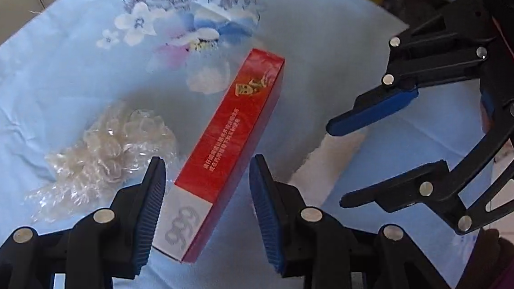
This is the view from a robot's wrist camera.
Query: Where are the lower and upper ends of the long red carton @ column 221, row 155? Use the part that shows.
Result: column 166, row 254 and column 272, row 53
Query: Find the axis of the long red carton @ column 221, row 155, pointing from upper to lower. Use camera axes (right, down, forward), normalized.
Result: (-0.38, 0.84, -0.39)
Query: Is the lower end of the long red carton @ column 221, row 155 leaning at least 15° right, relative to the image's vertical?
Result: no
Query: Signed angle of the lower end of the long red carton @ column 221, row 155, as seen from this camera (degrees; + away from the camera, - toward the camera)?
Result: -21
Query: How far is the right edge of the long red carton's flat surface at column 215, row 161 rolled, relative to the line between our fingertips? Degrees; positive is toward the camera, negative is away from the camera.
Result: 1
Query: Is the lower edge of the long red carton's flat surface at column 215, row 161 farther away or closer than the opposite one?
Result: closer
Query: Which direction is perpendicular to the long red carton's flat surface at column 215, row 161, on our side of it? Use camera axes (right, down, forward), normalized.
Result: (0.15, -0.37, -0.92)
